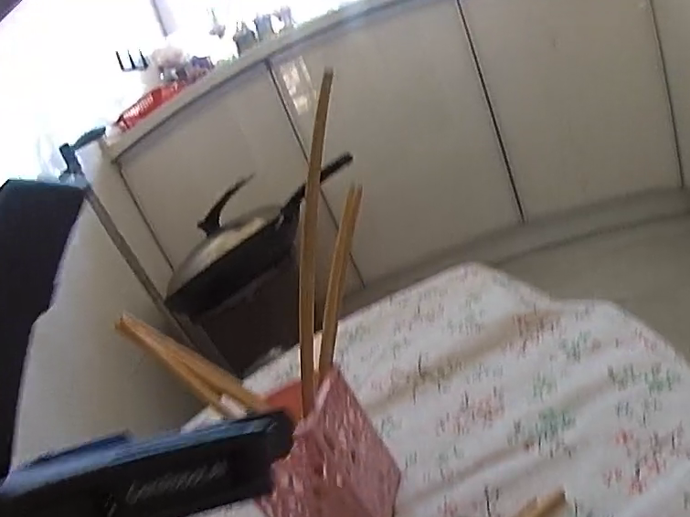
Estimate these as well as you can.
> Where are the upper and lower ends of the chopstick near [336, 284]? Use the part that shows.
[356, 184] and [323, 385]
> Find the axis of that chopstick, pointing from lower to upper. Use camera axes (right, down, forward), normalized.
(0.12, -0.99, 0.12)
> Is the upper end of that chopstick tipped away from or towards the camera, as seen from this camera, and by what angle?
away from the camera by 5 degrees
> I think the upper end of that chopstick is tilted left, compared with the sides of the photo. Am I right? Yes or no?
no
